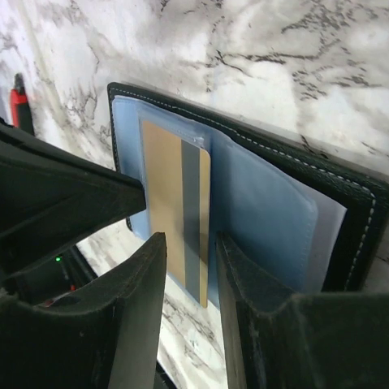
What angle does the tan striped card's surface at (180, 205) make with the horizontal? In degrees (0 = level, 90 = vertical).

1 degree

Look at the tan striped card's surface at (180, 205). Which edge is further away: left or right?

the left edge

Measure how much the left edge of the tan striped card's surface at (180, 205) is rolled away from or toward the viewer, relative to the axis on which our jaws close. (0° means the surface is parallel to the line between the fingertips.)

49 degrees away from the viewer

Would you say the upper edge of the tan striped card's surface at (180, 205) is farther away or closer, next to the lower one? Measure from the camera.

closer

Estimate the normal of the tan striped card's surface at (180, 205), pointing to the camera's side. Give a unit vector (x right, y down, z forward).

(-0.77, 0.31, -0.56)

